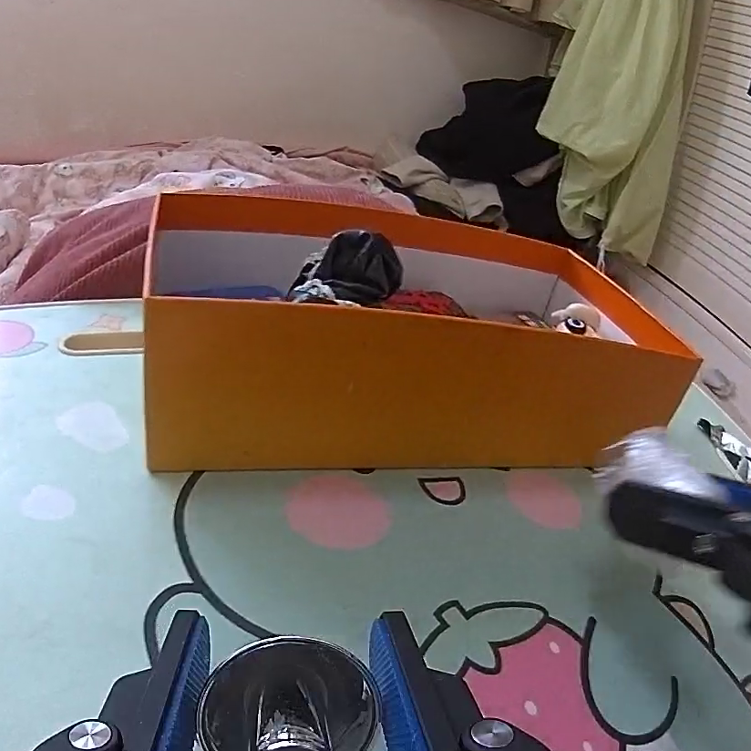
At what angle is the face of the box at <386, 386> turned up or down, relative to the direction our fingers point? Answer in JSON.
{"direction": "down", "degrees": 32}
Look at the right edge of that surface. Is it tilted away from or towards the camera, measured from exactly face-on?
Away
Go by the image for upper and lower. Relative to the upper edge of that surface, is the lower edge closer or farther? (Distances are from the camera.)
Farther
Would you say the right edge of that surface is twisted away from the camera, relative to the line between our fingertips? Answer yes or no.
Yes
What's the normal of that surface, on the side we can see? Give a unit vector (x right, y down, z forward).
(0.29, 0.58, -0.76)
